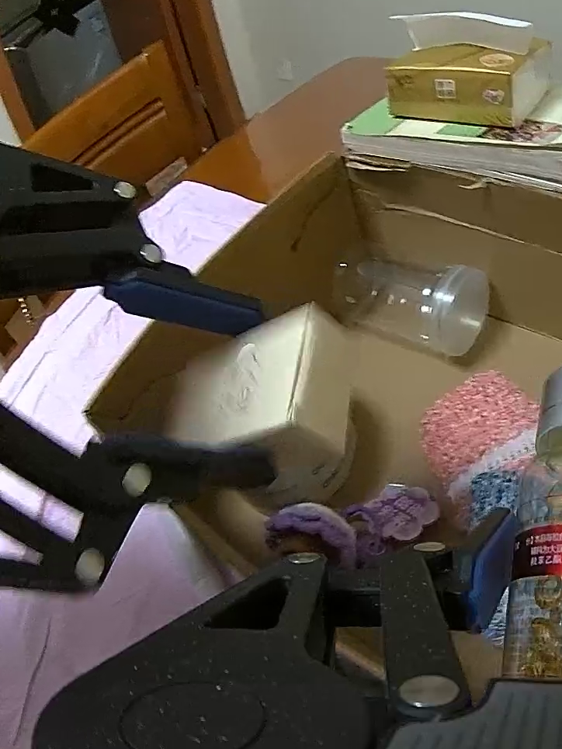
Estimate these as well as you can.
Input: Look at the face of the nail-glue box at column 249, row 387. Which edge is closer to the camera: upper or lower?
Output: the lower edge
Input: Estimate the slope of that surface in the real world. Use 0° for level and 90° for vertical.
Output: 20°
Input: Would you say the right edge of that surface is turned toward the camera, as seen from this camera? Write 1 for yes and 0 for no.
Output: 1
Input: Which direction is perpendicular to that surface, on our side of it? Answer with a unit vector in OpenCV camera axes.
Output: [-0.67, -0.42, -0.61]
